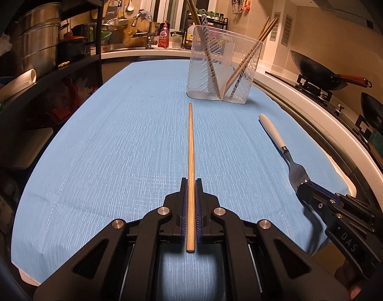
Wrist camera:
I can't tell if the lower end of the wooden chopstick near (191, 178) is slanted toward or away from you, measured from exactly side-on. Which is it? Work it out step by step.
Ends: lower (192, 252); upper (190, 102)
Axis, upper to lower (right, down, forward): (0.01, 0.62, -0.79)
Result: Toward

